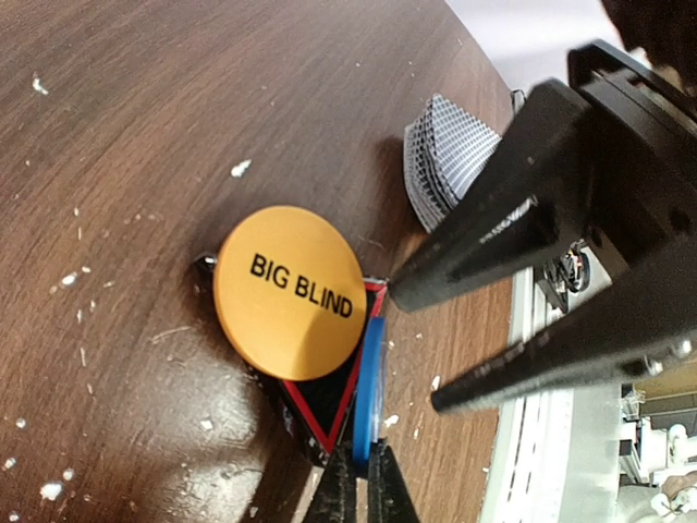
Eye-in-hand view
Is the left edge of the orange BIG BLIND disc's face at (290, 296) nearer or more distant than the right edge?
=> nearer
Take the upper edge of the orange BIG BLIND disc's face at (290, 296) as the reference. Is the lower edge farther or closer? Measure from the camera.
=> closer
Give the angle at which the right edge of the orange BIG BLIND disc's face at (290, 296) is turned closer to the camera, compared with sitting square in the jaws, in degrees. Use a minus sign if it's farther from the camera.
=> -44
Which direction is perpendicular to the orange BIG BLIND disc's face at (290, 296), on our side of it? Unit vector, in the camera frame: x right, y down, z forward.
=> (0.66, -0.23, -0.72)
